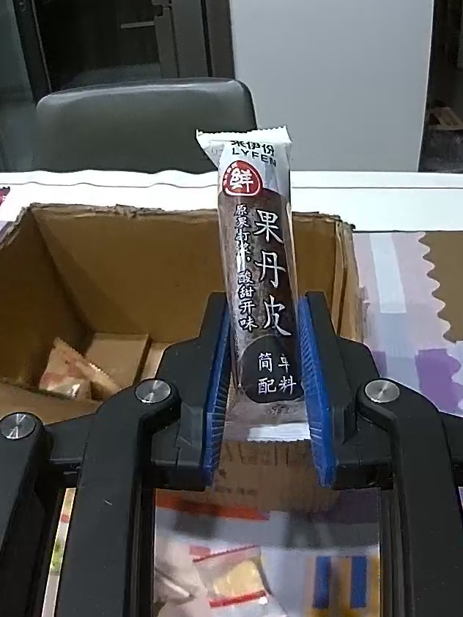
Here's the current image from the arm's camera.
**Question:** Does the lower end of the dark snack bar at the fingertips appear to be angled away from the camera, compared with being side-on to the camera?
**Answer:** no

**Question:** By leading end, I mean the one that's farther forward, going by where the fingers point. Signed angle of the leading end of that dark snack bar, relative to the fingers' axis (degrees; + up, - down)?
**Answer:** 39

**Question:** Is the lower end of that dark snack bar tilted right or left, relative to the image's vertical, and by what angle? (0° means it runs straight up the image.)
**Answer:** right by 4°

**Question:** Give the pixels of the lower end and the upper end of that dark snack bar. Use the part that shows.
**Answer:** x=268, y=403 and x=248, y=129

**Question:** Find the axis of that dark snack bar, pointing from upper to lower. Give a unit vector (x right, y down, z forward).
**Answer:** [0.04, 0.93, -0.35]

